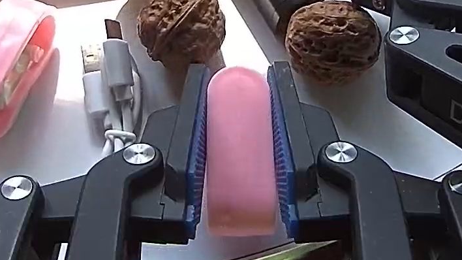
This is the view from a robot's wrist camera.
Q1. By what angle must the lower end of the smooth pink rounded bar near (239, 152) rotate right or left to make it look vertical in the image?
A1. Turn it left by 2 degrees.

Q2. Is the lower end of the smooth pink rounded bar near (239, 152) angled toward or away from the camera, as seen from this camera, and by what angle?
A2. Toward by 9 degrees.

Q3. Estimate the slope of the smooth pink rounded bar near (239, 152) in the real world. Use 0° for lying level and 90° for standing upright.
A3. 5 degrees.

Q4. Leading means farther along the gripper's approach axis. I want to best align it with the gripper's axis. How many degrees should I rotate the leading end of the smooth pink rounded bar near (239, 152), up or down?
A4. Turn it down by 40 degrees.

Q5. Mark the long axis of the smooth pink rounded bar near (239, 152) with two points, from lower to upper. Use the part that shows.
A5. (243, 236) and (236, 66)

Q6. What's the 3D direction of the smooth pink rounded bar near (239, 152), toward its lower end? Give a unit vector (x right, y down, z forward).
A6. x=0.03, y=0.98, z=-0.21

